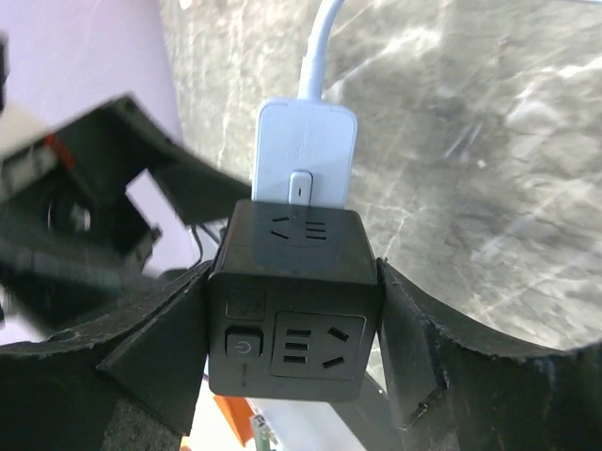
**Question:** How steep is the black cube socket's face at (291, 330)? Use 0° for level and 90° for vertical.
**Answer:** 56 deg

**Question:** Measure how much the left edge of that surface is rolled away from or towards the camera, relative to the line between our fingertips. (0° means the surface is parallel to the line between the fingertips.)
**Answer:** 2 deg towards

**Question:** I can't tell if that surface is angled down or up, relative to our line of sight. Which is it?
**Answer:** down

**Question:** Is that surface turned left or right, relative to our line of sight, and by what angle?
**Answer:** 1 deg left

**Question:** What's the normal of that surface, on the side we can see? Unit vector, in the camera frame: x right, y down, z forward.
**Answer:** [0.00, 0.39, -0.92]

